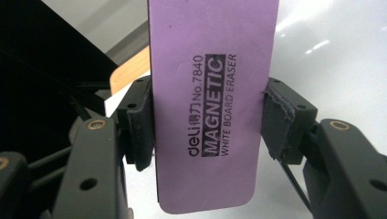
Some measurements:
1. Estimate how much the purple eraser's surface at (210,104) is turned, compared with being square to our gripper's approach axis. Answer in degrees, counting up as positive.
3
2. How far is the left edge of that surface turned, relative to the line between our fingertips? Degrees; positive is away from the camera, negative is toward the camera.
-6
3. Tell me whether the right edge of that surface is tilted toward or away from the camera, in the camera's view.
away from the camera
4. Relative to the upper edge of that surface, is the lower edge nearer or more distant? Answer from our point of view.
more distant
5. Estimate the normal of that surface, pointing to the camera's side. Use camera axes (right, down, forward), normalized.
x=0.10, y=0.25, z=-0.96
